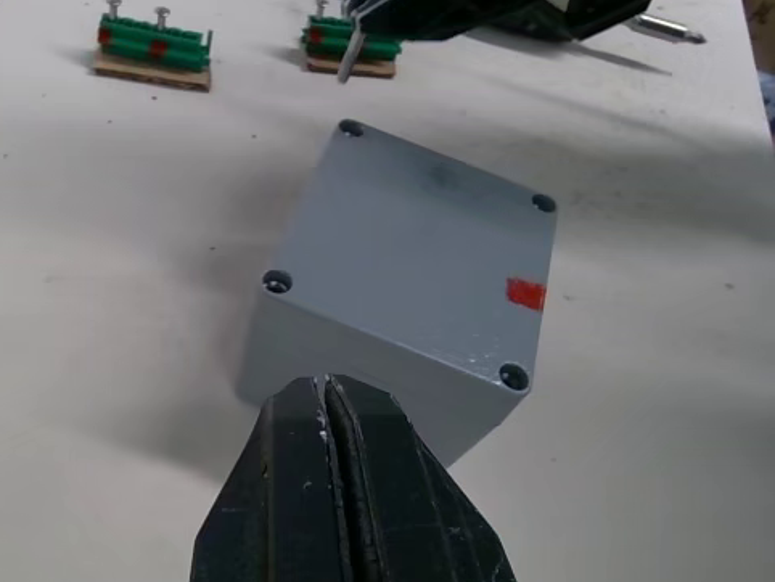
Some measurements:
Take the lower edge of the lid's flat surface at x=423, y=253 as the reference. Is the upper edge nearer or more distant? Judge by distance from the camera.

More distant

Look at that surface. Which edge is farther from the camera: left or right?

Right

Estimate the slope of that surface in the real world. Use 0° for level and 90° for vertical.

1°

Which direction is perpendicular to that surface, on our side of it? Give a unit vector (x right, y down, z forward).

x=0.32, y=-0.62, z=-0.72

